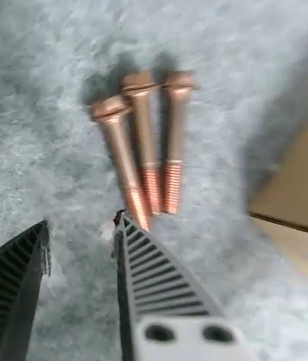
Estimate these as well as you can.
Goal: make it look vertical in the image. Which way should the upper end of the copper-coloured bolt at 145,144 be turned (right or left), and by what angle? Turn it right by 7°.
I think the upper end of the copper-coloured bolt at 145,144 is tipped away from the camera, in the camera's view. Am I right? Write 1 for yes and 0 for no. 0
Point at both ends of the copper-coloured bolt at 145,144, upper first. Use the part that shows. 136,72 and 155,214
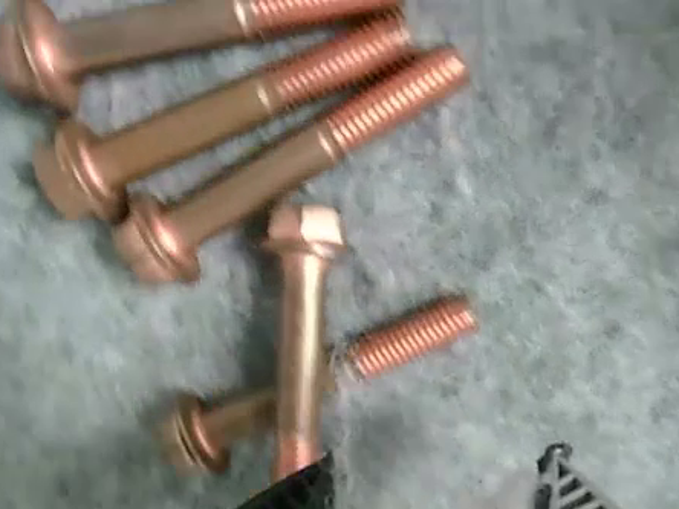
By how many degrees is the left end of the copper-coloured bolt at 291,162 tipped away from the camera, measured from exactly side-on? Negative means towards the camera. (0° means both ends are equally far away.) 7
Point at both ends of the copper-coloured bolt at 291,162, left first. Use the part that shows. 127,264 and 460,56
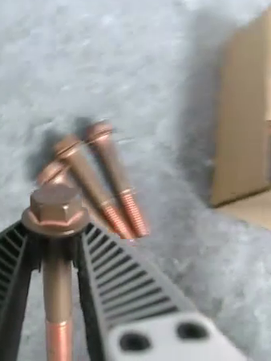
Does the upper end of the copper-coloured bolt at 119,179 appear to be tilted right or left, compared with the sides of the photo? Left.
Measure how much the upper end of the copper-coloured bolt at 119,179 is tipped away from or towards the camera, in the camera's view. Away by 4°.
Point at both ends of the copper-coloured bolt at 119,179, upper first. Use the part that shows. 95,123 and 143,236
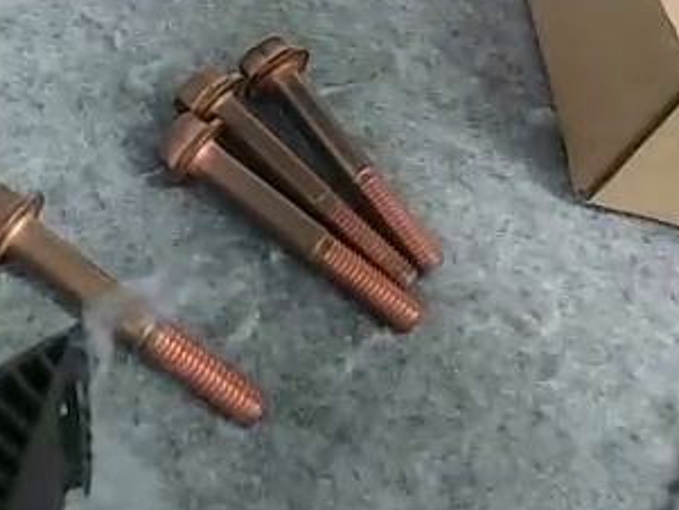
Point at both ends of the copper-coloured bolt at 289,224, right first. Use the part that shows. 417,323 and 168,129
